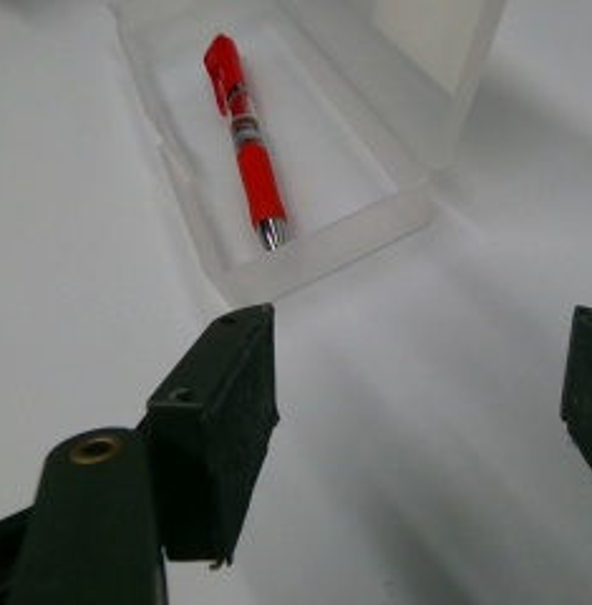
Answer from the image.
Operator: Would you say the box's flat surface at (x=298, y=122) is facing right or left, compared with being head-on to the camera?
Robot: left
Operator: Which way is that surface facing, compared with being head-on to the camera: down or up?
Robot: up
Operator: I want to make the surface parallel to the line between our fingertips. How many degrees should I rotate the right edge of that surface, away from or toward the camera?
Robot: turn it away from the camera by 11°
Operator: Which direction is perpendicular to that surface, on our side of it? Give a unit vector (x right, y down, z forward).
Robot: x=-0.29, y=-0.55, z=-0.78
